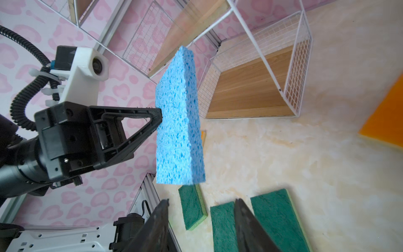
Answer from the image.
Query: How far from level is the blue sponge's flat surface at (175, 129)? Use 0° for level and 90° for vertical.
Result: 19 deg.
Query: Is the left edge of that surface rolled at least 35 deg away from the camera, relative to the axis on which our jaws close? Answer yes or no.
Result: Yes.
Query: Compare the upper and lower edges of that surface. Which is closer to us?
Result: Lower.
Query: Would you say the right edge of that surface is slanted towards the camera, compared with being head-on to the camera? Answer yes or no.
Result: Yes.
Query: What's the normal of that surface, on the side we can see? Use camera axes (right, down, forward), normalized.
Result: x=-0.81, y=-0.09, z=-0.58
